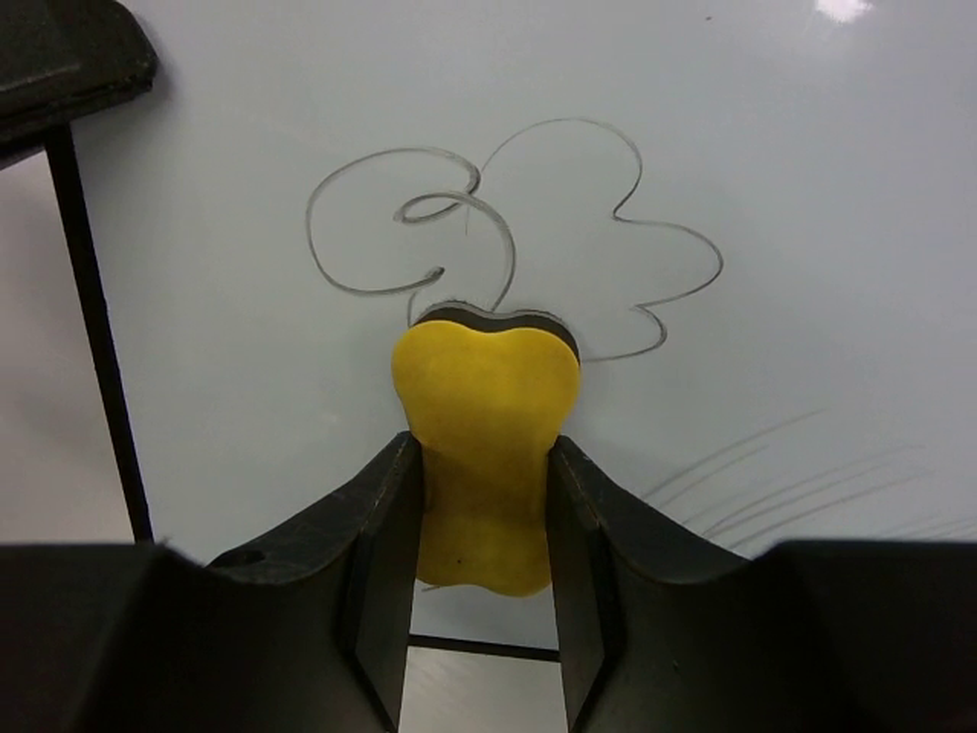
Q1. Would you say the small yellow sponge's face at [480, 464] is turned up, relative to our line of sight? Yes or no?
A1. No

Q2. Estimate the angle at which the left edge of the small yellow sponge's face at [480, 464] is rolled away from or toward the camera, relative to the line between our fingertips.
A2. 7° away from the camera

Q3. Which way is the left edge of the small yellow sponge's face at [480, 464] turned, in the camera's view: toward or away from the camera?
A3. Away from the camera

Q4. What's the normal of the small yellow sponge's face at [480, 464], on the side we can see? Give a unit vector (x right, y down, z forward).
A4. [-0.12, 0.33, -0.94]

